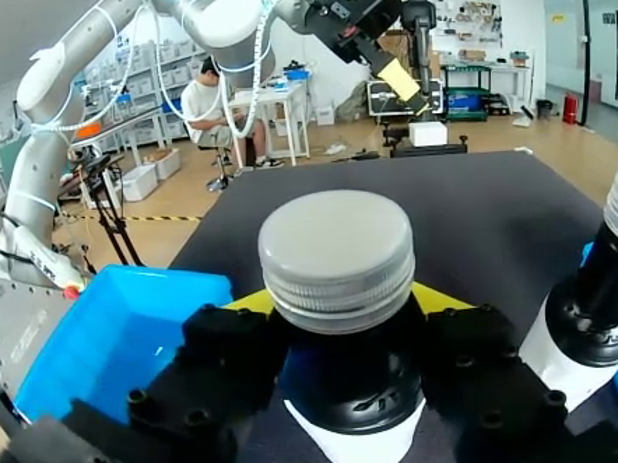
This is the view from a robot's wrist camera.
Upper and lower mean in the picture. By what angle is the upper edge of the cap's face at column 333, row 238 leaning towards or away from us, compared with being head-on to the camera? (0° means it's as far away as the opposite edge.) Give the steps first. Normal (right, down, forward): x=-0.14, y=-0.71, z=-0.69
Result: 44 deg away from us
